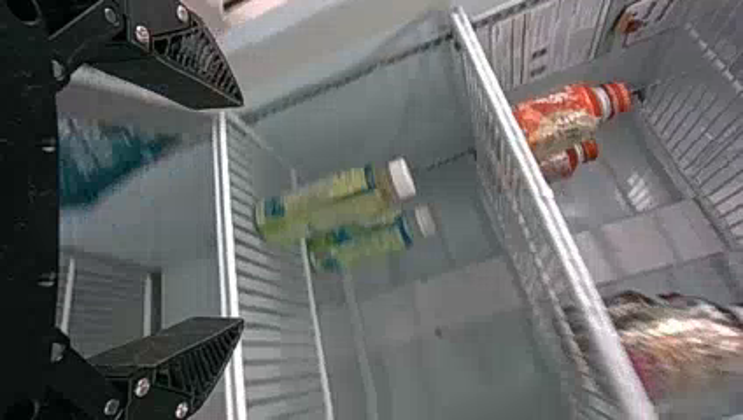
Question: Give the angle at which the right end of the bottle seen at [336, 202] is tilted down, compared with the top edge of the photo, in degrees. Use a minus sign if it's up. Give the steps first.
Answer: Ends: right [412, 178]; left [257, 227]
Result: -18

